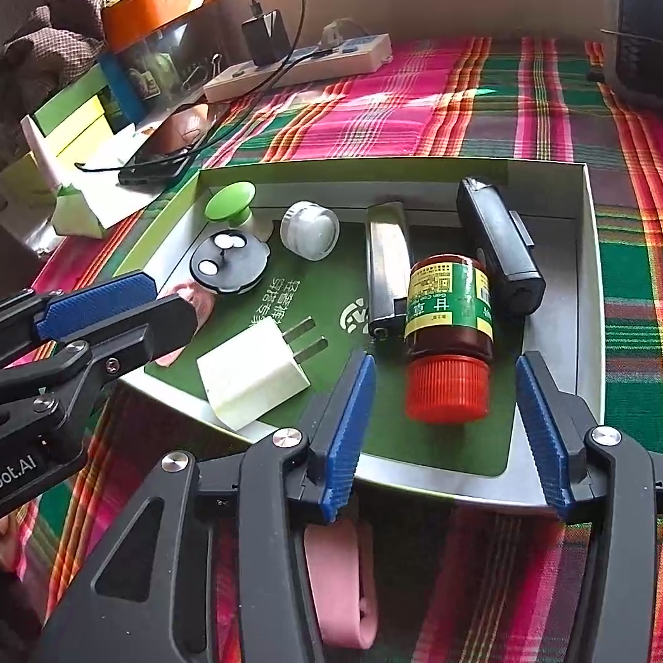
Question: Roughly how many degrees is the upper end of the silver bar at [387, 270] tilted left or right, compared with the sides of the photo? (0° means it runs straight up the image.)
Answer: left by 3 deg

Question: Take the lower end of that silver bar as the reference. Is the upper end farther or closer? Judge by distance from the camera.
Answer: farther

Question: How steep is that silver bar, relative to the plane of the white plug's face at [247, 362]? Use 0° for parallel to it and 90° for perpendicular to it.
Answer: 2 deg

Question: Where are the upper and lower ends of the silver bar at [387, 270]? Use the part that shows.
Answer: [384, 202] and [392, 338]

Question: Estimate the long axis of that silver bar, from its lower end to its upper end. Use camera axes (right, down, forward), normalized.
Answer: x=0.04, y=-0.84, z=0.54

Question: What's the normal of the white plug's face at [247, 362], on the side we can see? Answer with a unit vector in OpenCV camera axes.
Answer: x=-0.30, y=-0.55, z=-0.78

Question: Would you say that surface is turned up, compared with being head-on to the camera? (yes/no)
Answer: yes

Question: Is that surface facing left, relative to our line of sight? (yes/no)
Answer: yes

